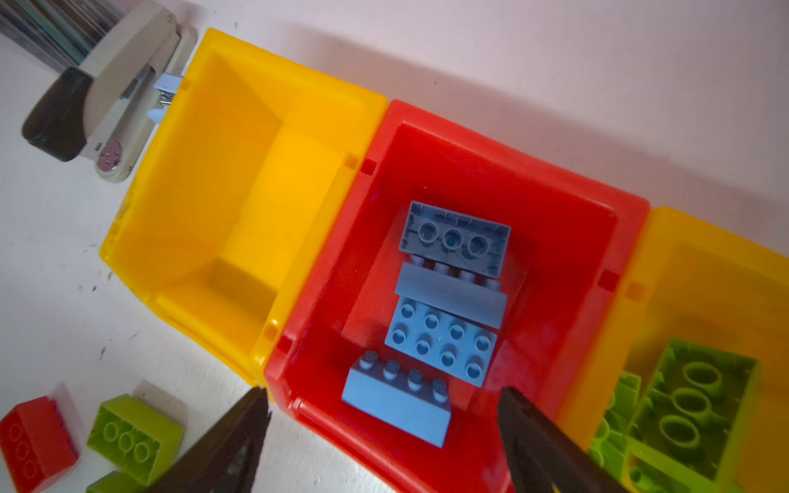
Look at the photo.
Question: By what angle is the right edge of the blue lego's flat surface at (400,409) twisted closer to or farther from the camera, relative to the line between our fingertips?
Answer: 12° closer

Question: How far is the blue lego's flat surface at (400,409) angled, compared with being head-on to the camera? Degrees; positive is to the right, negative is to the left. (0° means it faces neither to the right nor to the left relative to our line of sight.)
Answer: -8

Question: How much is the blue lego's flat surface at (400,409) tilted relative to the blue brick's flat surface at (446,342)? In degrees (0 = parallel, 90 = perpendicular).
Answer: 1°

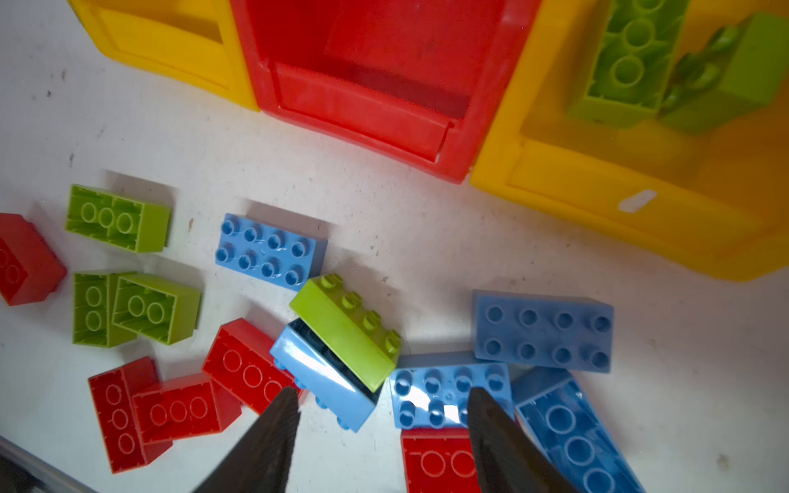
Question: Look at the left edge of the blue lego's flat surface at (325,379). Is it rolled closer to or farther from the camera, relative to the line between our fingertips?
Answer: farther

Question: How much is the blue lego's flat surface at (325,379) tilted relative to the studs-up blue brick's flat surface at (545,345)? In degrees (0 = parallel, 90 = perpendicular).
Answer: 2°

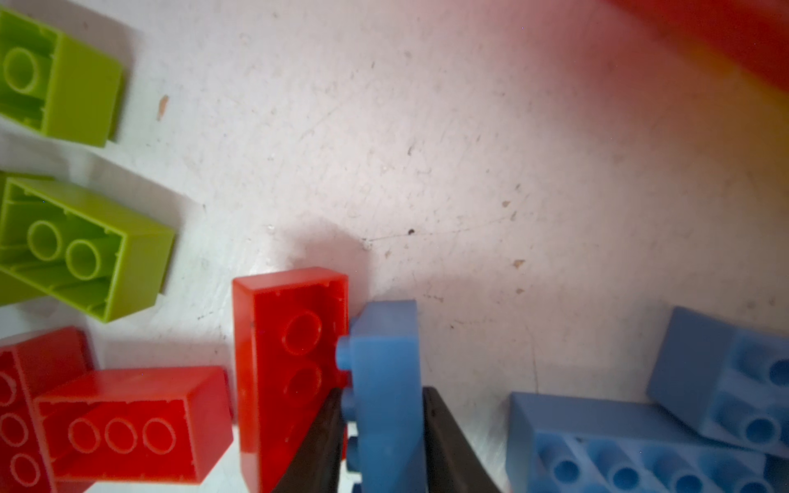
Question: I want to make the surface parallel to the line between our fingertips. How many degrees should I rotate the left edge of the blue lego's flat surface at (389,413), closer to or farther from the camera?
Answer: turn it 6° closer to the camera

